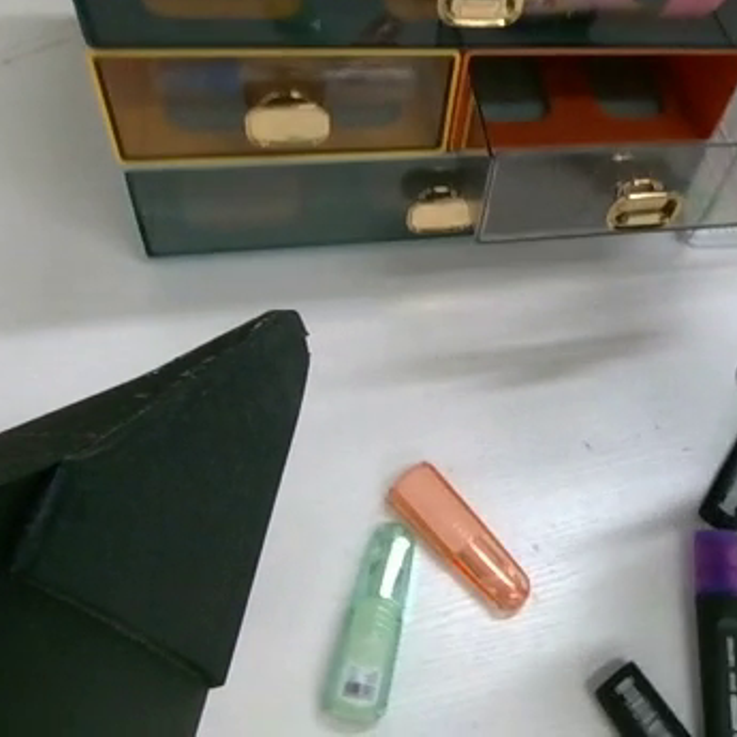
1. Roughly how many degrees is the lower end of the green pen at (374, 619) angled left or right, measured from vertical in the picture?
left by 14 deg
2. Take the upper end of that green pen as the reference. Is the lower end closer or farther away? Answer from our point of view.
closer
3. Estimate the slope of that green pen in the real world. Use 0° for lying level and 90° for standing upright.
4 deg
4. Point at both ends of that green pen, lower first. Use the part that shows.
(349, 723) and (397, 524)
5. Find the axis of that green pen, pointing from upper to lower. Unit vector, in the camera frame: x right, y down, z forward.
[-0.24, 0.81, -0.54]
